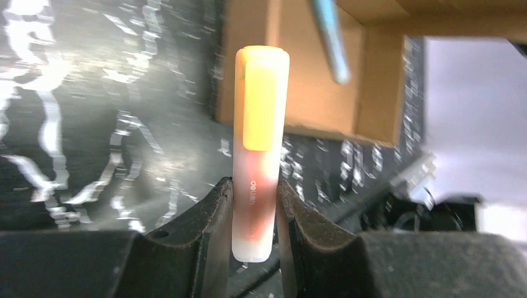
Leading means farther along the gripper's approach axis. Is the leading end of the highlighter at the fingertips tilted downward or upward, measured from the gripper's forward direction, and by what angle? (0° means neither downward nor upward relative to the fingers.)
upward by 60 degrees
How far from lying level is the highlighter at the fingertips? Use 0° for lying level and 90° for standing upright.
12 degrees
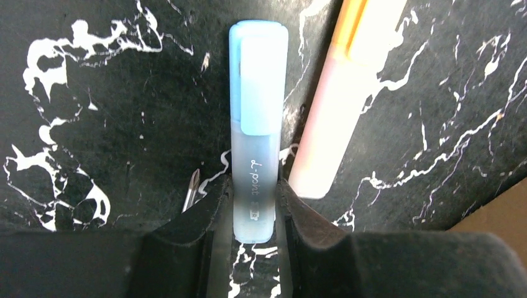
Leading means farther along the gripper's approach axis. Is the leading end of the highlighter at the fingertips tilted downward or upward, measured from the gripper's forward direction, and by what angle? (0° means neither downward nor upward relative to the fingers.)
upward by 70 degrees
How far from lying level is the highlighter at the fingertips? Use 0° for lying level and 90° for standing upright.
1 degree
